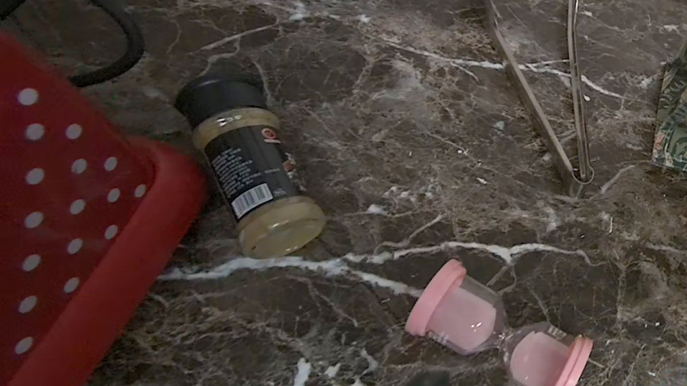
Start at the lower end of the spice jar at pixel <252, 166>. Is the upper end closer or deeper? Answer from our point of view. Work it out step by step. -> Ends: upper <215, 72>; lower <286, 254>
Axis, lower to upper (right, down, forward): x=-0.34, y=-0.83, z=0.43
Result: Deeper.
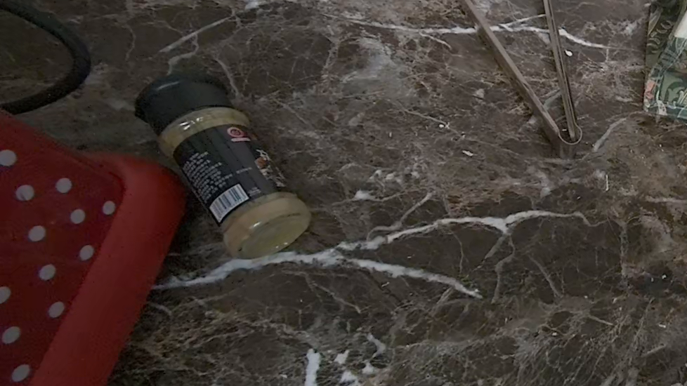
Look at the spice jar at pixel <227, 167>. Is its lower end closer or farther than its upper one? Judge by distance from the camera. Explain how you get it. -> Ends: lower <278, 251>; upper <171, 75>
Axis, upper to lower (right, down, forward): x=0.46, y=0.78, z=-0.42
Result: Closer.
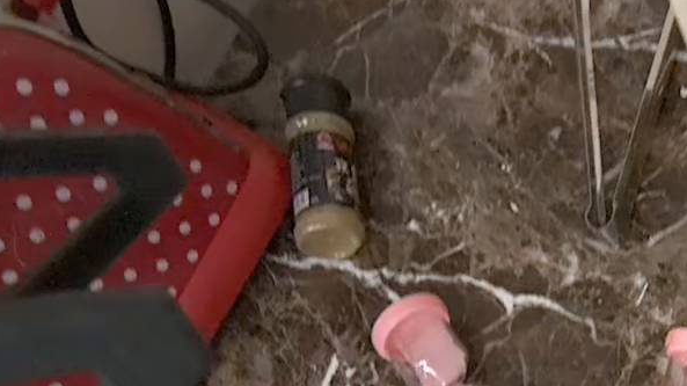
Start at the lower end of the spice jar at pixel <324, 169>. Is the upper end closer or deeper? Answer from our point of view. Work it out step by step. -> Ends: upper <315, 74>; lower <334, 260>
Axis, lower to upper (right, down, forward): x=-0.06, y=-0.86, z=0.50
Result: Deeper.
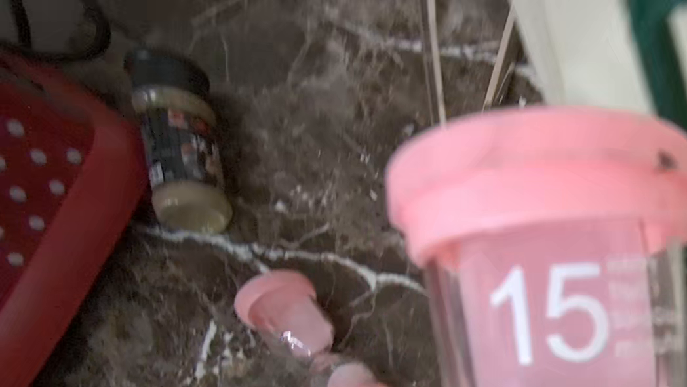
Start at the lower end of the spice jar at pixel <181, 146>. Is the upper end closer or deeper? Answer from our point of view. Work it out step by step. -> Ends: upper <163, 51>; lower <196, 231>
Axis, lower to upper (right, down, forward): x=-0.09, y=-0.86, z=0.51
Result: Deeper.
